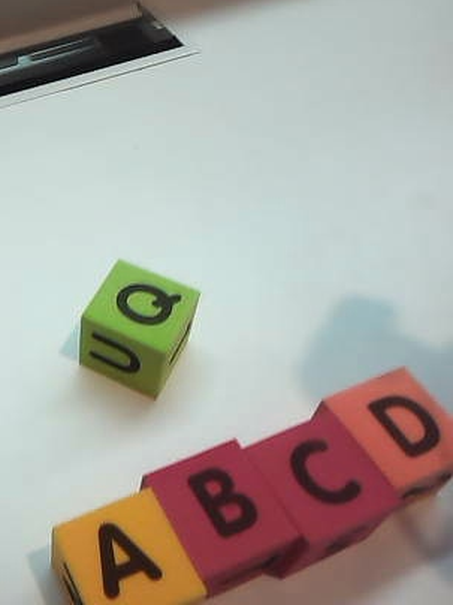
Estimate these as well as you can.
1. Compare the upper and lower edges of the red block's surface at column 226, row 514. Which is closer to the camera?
Lower.
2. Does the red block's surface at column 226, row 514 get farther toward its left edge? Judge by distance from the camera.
No.
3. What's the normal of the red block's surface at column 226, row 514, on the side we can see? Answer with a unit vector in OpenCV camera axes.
[0.19, -0.62, -0.76]
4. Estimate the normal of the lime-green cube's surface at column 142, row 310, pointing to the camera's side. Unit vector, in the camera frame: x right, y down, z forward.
[0.19, -0.60, -0.78]
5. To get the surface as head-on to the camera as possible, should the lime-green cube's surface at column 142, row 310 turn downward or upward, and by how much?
Turn it 36 deg down.
